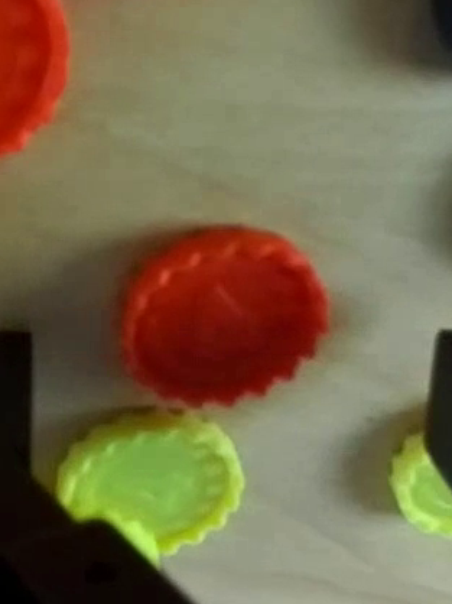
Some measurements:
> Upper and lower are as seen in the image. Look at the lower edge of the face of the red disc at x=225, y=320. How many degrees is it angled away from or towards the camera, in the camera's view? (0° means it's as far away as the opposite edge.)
39 deg away from the camera
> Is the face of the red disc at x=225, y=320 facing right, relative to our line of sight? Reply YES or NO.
YES
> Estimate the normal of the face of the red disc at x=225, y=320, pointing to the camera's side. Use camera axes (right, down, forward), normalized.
x=0.27, y=0.59, z=-0.76
